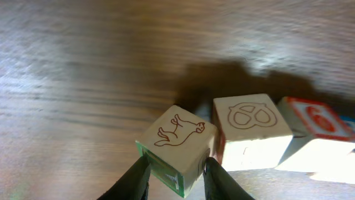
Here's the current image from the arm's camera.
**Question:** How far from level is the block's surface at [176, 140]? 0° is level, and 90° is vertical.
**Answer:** 83°

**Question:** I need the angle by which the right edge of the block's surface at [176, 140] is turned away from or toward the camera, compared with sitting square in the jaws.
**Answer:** Toward the camera by 3°

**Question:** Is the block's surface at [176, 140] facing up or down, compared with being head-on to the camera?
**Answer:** Up

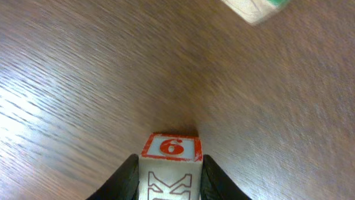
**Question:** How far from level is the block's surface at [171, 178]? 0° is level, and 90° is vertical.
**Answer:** 3°

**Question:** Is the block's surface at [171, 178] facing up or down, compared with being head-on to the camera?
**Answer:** Down

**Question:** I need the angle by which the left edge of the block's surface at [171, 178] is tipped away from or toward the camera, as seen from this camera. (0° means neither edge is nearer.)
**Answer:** Away from the camera by 5°

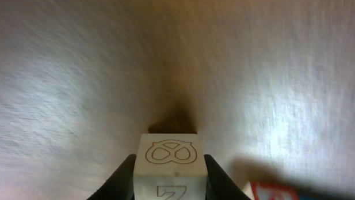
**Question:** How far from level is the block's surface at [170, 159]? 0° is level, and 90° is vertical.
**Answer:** 79°

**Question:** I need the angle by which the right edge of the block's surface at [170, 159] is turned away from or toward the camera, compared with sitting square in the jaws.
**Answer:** 0°

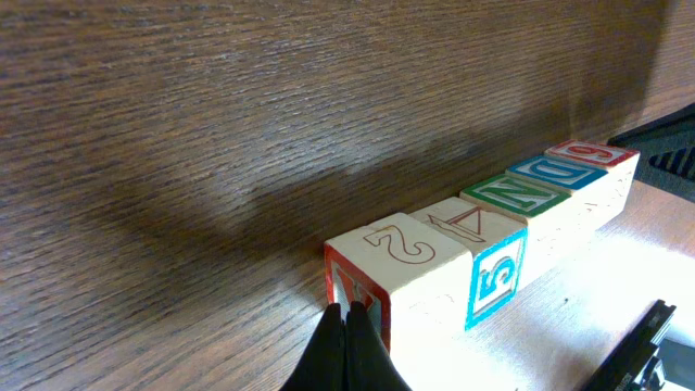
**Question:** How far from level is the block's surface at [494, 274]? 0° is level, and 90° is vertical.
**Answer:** 2°

